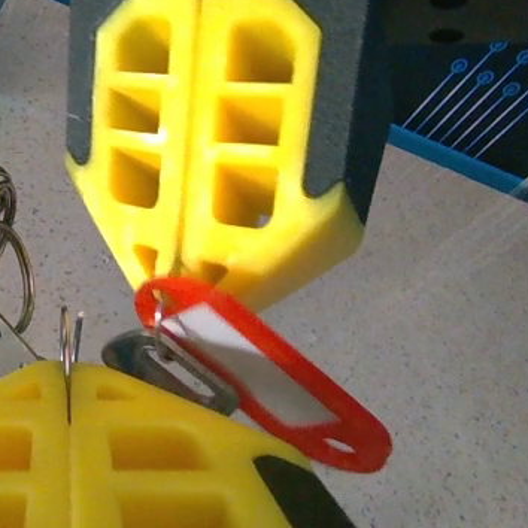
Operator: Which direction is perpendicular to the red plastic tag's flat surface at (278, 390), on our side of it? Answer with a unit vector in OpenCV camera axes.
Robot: [-0.29, 0.61, -0.73]
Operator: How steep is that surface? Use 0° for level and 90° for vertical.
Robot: 84°
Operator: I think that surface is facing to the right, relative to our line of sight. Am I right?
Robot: no
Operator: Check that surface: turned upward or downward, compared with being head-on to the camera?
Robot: down
